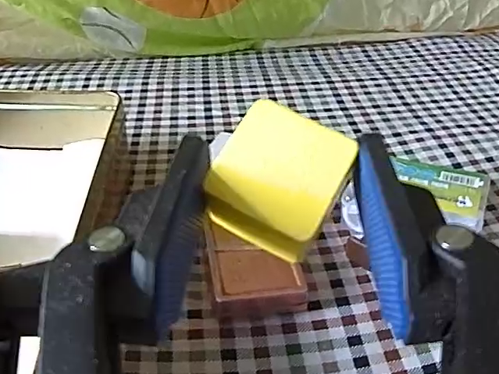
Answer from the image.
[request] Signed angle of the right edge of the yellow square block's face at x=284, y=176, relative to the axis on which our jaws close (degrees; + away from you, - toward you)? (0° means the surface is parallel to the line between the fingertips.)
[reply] -2
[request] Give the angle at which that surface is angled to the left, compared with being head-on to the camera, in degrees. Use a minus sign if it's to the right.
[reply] 0
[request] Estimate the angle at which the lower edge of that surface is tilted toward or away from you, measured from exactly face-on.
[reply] Toward me by 20 degrees.
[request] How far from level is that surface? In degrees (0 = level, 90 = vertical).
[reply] 34 degrees.
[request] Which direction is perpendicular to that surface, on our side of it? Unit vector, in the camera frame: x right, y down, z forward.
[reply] [-0.07, -0.32, -0.95]
